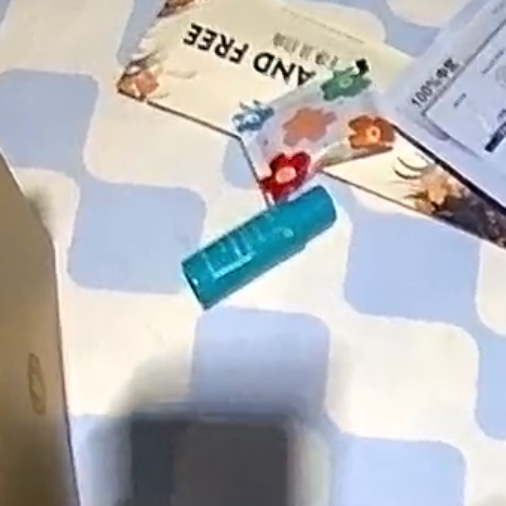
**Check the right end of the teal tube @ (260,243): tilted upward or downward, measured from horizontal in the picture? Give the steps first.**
Ends: right (334,198); left (188,291)
Result: Up

